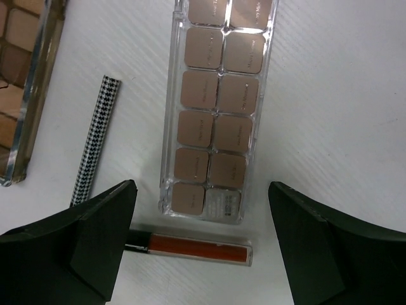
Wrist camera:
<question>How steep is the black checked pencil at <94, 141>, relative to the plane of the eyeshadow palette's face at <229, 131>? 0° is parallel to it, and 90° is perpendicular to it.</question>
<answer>0°</answer>
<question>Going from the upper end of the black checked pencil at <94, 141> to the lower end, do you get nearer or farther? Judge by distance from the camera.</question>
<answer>farther</answer>
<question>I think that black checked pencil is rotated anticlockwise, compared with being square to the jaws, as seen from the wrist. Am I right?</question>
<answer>no</answer>
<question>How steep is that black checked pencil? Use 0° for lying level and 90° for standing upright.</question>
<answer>0°</answer>
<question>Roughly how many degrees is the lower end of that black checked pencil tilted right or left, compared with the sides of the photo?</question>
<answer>15° left</answer>
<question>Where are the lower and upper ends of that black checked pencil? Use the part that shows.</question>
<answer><77, 207> and <112, 77></answer>
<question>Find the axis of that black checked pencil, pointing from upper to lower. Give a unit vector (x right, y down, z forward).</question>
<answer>[-0.36, 0.90, 0.25]</answer>
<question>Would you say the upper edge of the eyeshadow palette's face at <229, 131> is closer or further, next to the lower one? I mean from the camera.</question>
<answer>closer</answer>
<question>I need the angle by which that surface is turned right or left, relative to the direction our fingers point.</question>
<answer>7° left</answer>
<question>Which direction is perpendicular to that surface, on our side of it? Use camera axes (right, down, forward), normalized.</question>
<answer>[-0.10, 0.23, -0.97]</answer>
